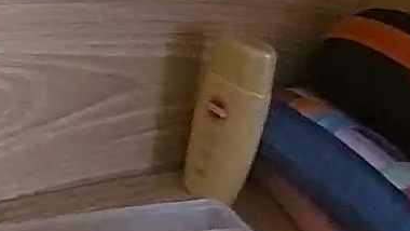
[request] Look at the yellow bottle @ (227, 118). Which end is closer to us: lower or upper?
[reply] Upper
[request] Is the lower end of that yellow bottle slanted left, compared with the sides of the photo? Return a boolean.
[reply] True
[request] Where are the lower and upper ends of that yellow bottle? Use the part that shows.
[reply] (205, 198) and (248, 38)
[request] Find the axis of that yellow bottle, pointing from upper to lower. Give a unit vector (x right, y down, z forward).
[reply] (-0.25, 0.90, 0.36)
